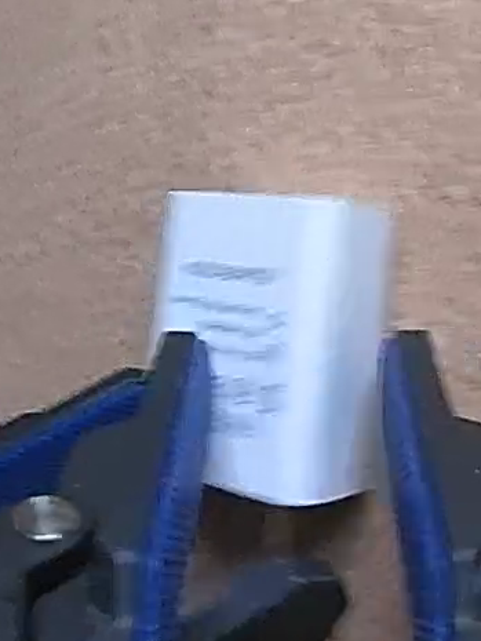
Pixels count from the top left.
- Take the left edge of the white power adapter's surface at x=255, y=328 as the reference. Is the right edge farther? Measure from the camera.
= Nope.
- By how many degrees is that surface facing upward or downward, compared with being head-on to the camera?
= 5° upward.
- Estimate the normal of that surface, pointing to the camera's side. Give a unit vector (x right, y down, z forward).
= [-0.57, -0.08, -0.81]
